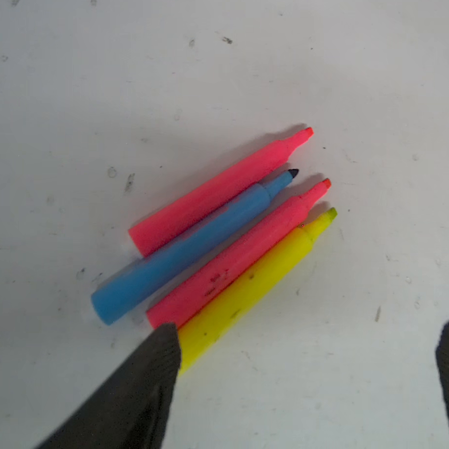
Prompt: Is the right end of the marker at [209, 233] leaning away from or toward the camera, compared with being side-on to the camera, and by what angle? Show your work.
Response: Ends: right [297, 170]; left [96, 312]
Axis, left to right (right, down, forward): (0.82, -0.54, 0.19)
Result: 9° away from the camera.

